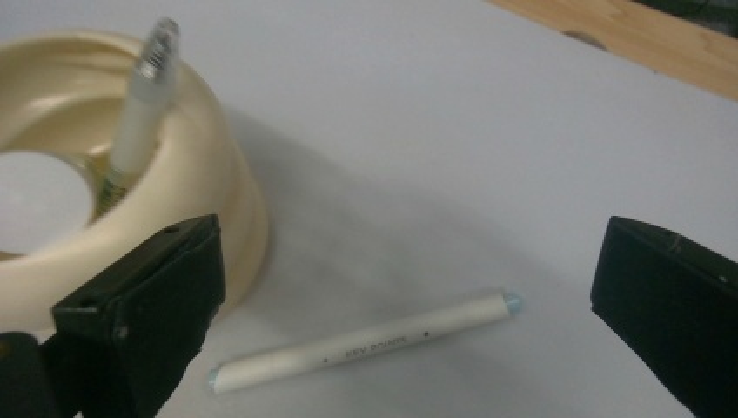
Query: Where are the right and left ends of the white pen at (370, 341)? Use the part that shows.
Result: (521, 301) and (209, 382)
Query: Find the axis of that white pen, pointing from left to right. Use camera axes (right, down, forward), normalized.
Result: (0.97, -0.21, 0.14)
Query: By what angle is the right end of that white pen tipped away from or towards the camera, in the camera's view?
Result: 4 degrees away
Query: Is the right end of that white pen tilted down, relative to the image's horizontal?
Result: No
